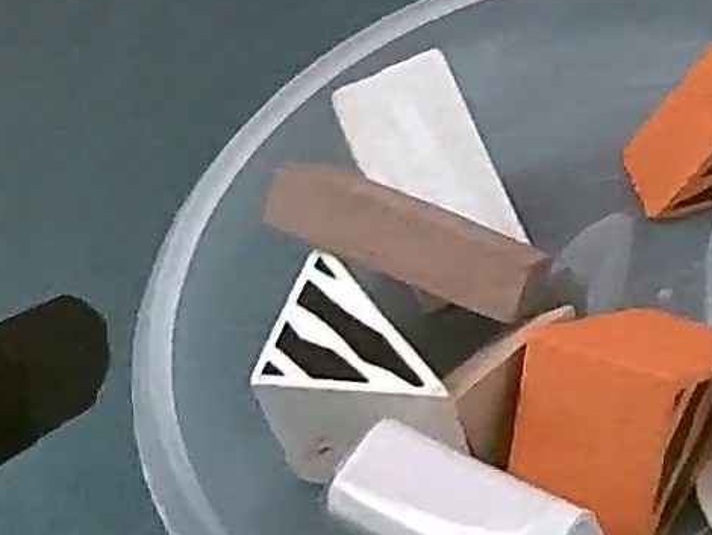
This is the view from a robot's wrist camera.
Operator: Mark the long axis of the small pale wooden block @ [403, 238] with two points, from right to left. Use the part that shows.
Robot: [535, 293] and [272, 181]
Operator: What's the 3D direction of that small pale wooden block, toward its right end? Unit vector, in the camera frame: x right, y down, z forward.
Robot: [0.83, 0.36, -0.42]
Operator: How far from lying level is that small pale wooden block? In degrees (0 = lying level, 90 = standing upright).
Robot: 14°.
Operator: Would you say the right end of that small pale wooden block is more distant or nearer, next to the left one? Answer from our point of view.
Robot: Nearer.
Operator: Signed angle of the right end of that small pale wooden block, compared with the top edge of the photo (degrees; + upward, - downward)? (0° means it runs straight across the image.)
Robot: -23
